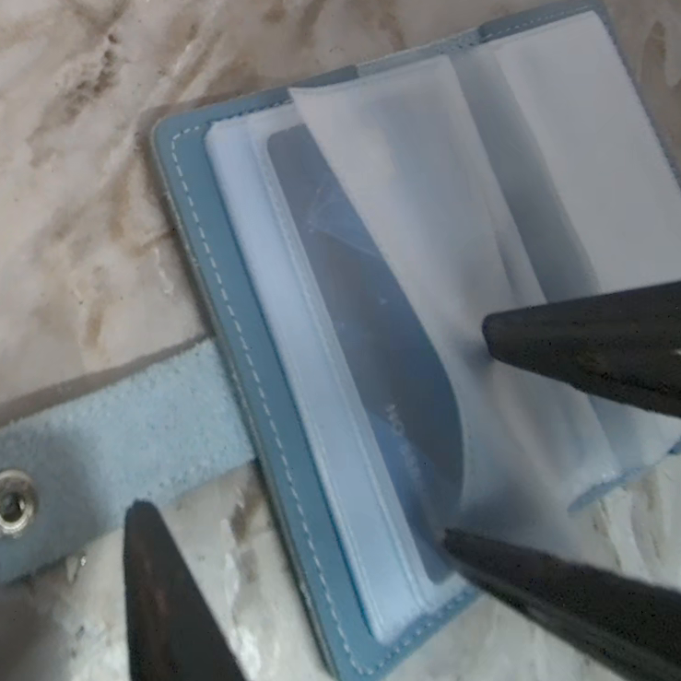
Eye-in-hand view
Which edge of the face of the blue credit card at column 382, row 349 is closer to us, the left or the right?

left

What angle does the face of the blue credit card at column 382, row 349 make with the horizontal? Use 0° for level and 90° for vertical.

1°

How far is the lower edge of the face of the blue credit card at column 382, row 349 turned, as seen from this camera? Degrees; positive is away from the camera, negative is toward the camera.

-4

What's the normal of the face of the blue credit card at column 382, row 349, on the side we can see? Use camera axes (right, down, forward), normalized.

(0.68, -0.06, -0.73)

